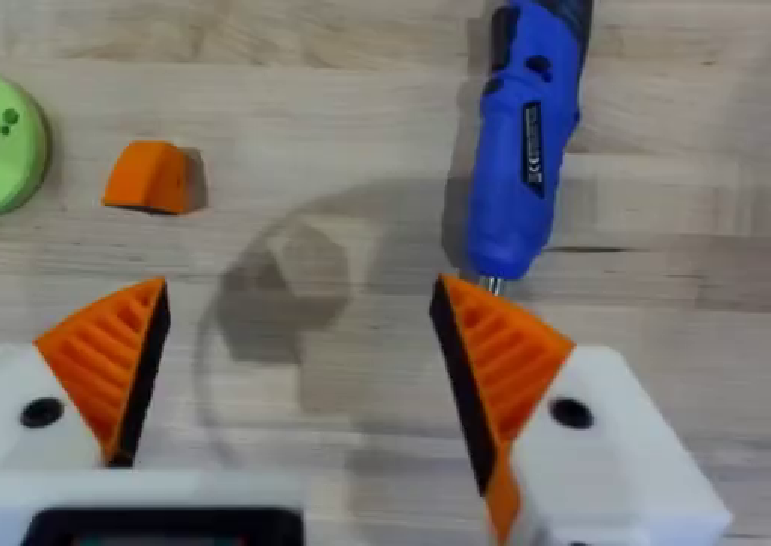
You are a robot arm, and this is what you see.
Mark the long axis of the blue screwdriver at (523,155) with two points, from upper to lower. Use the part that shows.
(552,0) and (497,293)
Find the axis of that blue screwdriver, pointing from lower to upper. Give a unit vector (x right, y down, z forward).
[0.19, -0.98, 0.03]
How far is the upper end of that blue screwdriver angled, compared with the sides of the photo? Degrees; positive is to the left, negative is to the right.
-11
